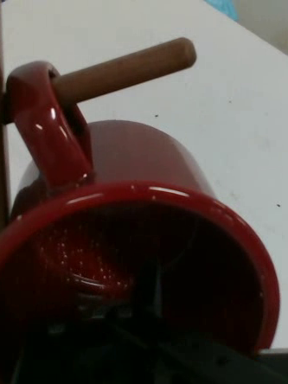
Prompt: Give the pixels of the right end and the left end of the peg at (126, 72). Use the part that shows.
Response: (195, 49) and (56, 94)

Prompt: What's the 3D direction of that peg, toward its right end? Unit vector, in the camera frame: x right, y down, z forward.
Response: (0.92, -0.25, -0.30)

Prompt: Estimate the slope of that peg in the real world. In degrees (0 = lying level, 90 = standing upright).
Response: 33 deg

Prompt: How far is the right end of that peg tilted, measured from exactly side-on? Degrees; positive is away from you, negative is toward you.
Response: -16

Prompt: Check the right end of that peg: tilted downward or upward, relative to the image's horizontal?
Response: Up

